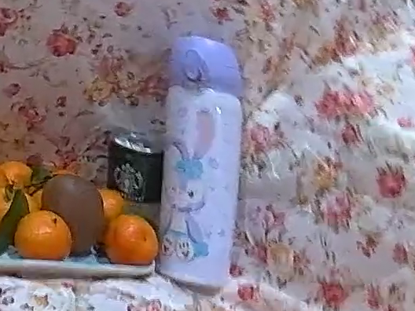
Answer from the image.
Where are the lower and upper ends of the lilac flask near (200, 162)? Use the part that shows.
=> (190, 289) and (198, 35)
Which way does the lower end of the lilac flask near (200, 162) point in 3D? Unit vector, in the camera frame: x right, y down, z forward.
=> x=-0.09, y=0.99, z=-0.05
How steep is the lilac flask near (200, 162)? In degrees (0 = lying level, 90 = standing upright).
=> 67 deg
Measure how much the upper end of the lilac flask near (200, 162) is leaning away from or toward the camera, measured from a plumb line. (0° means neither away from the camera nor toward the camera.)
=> away from the camera by 18 deg
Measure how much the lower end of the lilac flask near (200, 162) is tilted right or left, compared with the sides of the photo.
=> left by 2 deg
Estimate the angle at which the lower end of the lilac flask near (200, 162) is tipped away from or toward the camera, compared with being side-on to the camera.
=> toward the camera by 2 deg
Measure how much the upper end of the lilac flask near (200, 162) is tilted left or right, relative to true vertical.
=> left by 16 deg
